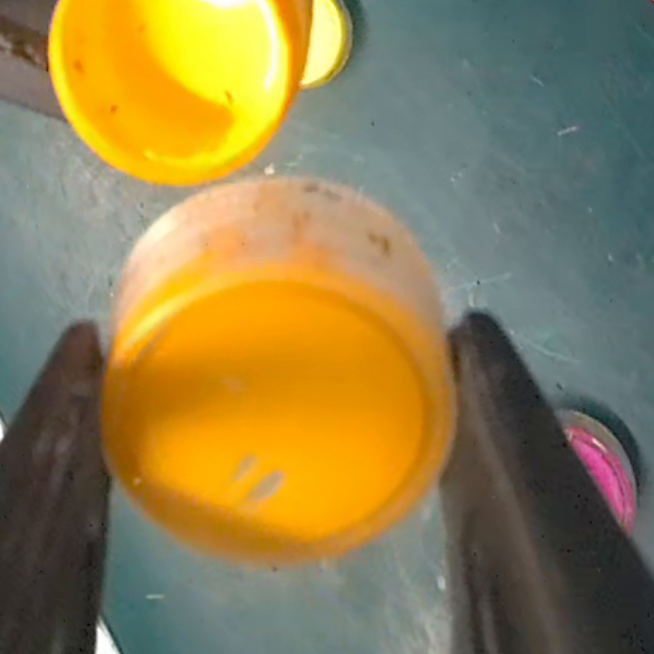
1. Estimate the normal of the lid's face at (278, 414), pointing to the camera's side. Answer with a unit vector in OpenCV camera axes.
x=0.05, y=0.67, z=-0.74
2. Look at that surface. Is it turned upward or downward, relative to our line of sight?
Downward
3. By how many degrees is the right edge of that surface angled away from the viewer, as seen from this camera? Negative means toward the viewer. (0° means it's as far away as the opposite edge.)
1
